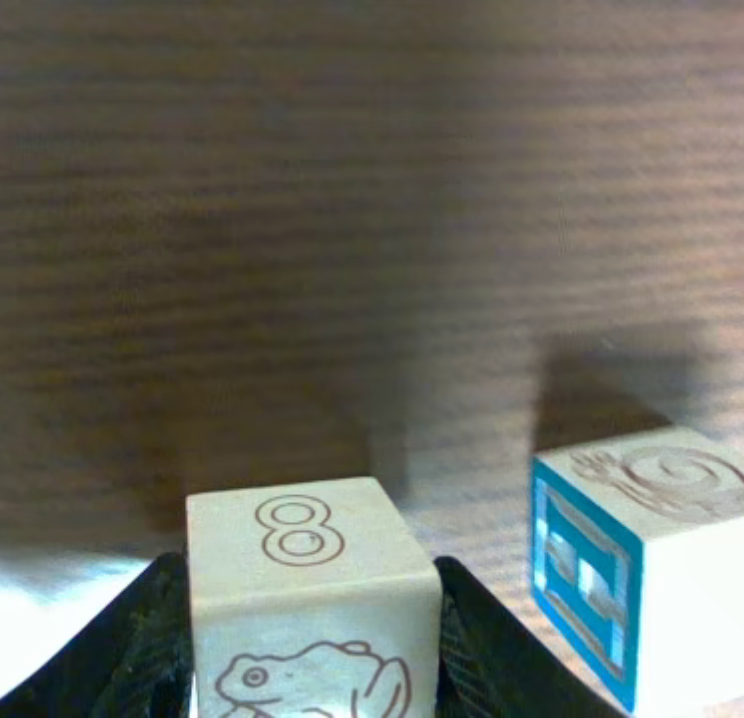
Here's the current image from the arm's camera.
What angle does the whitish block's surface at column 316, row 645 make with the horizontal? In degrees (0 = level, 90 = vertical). 5°
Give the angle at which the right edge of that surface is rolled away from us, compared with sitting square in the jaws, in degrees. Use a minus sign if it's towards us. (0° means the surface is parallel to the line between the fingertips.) 9
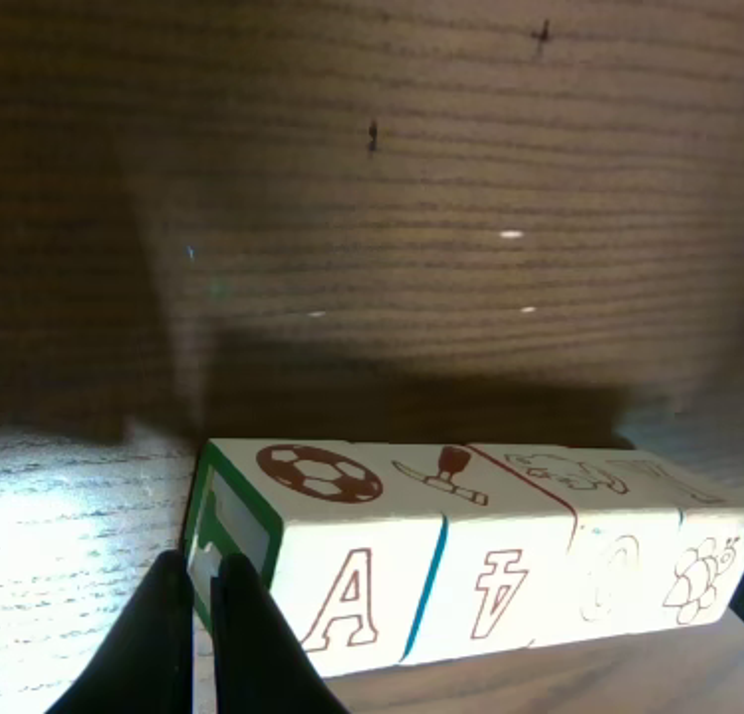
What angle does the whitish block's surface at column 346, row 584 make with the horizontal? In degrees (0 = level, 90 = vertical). 0°
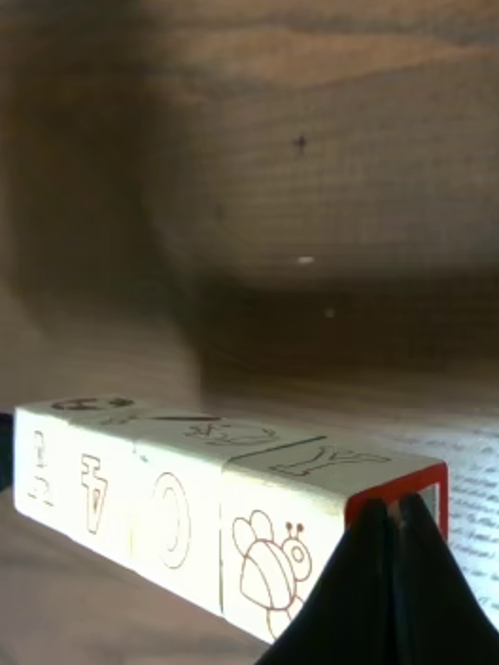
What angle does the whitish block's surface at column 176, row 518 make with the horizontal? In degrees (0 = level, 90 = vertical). 6°
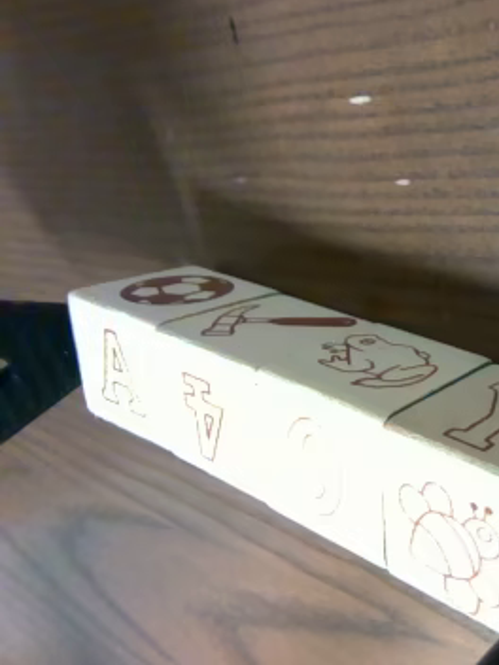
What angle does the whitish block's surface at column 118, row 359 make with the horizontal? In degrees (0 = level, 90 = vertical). 4°
